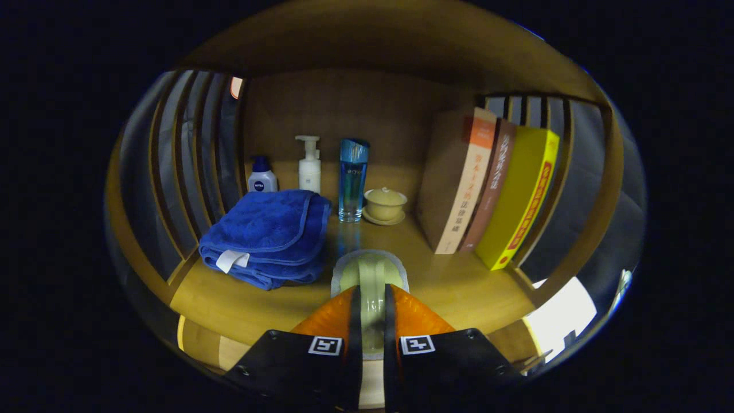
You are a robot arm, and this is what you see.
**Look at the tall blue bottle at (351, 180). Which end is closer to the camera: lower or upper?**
upper

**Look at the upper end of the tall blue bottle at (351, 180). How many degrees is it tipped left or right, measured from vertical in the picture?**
3 degrees right

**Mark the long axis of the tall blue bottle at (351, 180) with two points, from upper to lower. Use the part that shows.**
(354, 139) and (350, 221)

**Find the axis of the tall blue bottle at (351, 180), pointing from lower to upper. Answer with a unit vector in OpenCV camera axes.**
[0.07, -0.88, -0.47]

